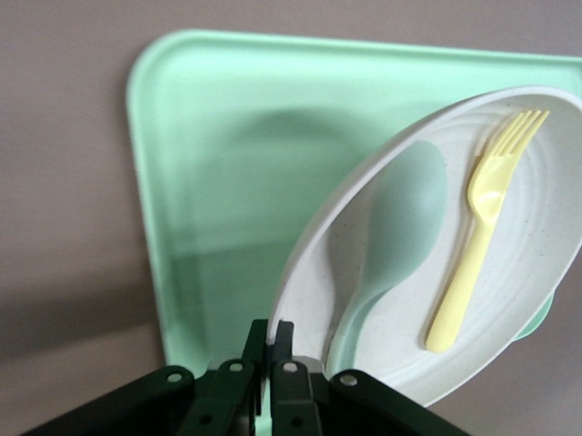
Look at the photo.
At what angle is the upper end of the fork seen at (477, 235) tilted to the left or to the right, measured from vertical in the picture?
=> right by 18 degrees
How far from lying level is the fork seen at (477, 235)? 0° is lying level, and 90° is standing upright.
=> 11 degrees
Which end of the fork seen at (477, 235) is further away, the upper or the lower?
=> lower
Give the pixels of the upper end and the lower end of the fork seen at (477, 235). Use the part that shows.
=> (517, 107) and (439, 354)
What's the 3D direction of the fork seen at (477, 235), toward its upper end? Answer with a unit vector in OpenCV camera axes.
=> [0.00, -0.87, -0.49]
